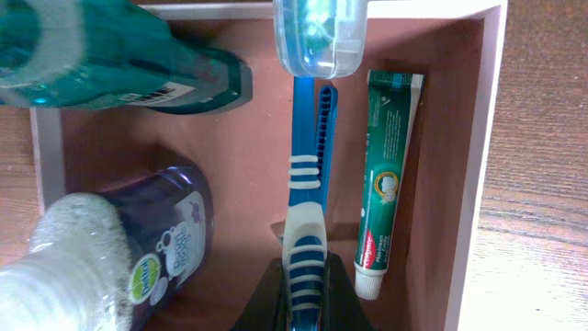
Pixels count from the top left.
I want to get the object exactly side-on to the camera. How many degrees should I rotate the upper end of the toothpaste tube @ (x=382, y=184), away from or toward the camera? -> Turn it away from the camera by 8°
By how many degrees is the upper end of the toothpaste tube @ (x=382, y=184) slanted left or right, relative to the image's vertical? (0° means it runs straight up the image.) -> Right by 8°
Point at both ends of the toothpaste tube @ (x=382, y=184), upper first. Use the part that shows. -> (x=397, y=71) and (x=365, y=299)
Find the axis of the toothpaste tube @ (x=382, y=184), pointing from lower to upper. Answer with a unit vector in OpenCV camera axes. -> x=0.11, y=-0.99, z=-0.10
